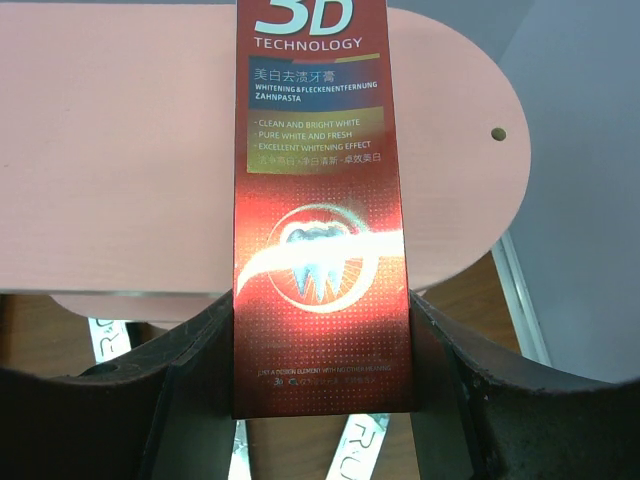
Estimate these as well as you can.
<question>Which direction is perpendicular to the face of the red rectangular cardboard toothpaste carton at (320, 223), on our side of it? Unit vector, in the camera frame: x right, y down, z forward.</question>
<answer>[0.00, -0.22, -0.98]</answer>
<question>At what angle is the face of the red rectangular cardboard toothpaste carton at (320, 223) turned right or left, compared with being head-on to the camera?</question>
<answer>0°</answer>
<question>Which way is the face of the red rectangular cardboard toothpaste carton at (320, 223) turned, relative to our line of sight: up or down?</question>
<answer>up</answer>
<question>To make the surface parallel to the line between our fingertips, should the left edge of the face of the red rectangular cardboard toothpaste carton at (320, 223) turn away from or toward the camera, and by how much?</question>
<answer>turn it 1° away from the camera</answer>
